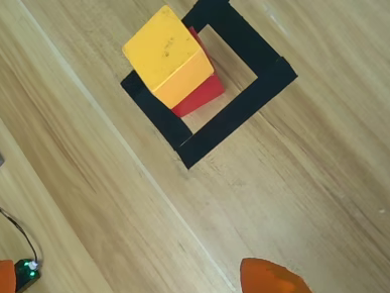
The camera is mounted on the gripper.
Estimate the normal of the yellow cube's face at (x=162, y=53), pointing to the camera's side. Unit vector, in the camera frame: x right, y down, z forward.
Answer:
(-0.27, -0.20, -0.94)
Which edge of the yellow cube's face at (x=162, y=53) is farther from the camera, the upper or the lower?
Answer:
Upper
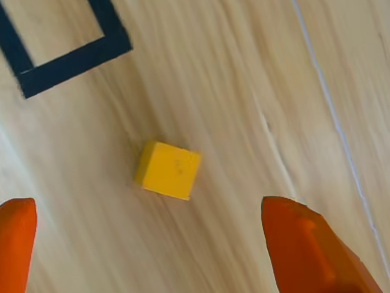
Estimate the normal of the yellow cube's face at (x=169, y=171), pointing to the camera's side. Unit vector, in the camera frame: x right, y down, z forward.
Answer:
(0.33, 0.04, -0.94)
